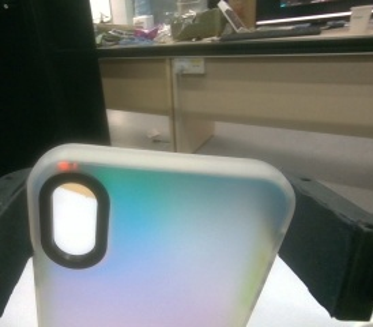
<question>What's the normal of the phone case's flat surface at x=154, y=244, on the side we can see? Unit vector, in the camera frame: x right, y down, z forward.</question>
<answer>x=0.16, y=0.38, z=-0.91</answer>
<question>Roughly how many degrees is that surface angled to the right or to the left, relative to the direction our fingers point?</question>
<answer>2° left</answer>
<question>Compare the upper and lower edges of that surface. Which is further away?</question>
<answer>Lower</answer>
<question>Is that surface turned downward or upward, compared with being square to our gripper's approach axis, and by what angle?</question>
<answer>4° down</answer>
